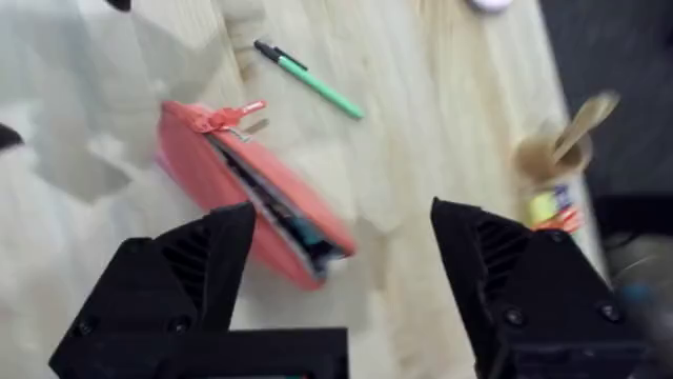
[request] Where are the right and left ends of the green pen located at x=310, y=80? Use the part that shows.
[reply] x=362, y=117 and x=255, y=40
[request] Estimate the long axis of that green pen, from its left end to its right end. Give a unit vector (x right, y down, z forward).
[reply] (0.82, 0.55, 0.18)
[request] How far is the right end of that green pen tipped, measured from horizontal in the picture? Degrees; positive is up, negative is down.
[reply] -36
